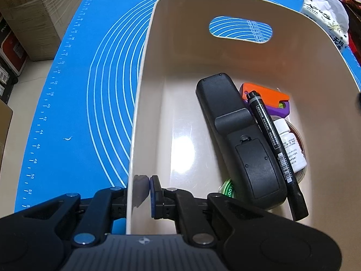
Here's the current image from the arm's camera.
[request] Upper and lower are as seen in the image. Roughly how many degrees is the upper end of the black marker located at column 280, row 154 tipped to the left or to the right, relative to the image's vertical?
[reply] to the left by 23 deg
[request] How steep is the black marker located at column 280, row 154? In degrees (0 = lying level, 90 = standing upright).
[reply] 3 deg
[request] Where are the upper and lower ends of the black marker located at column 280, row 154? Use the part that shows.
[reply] column 249, row 92 and column 302, row 218
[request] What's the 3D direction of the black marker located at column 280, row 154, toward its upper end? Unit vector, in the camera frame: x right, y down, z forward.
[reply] [-0.30, -0.87, 0.39]
